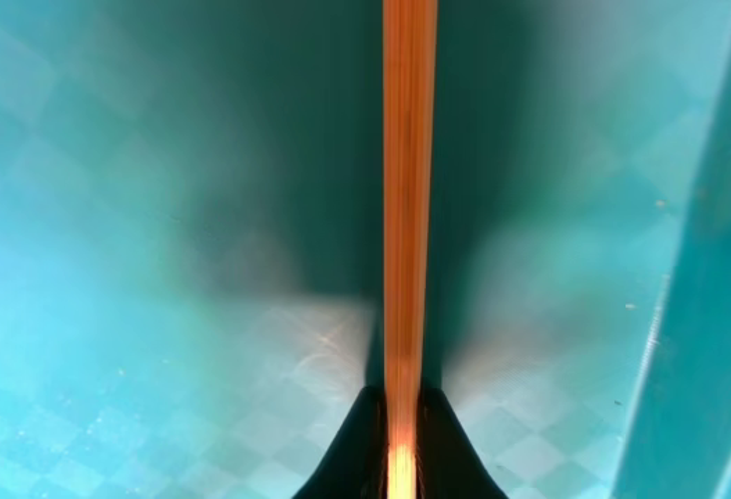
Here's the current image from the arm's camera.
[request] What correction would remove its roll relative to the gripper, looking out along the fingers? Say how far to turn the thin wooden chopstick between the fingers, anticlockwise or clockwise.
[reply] 0 deg
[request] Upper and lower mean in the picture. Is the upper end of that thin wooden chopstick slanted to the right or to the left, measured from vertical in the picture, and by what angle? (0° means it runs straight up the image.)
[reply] Right by 1 deg
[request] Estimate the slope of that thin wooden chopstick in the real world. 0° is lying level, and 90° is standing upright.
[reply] 4 deg
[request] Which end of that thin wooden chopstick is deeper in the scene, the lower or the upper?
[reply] Lower
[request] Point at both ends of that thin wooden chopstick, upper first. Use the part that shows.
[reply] (409, 0) and (400, 498)
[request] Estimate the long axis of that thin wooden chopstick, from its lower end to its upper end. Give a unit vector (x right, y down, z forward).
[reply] (-0.02, -0.93, -0.37)
